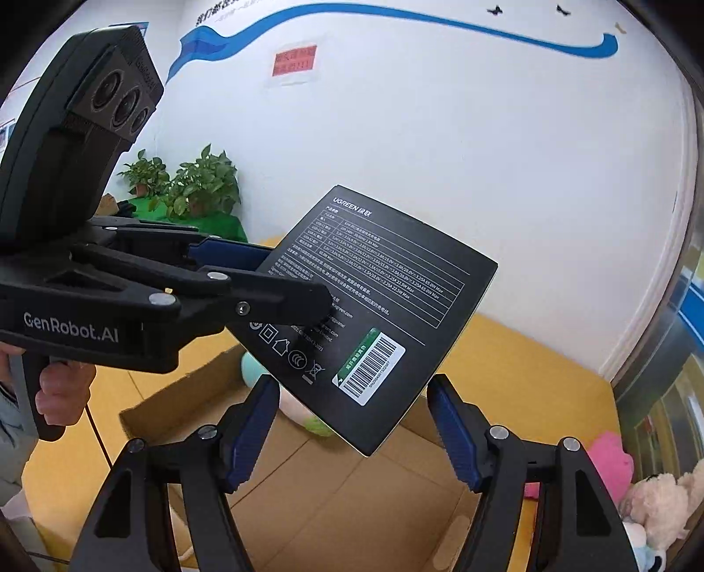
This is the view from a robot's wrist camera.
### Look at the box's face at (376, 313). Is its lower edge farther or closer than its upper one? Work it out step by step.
Normal (right, down, forward): x=-0.21, y=-0.43, z=-0.88
Result: closer

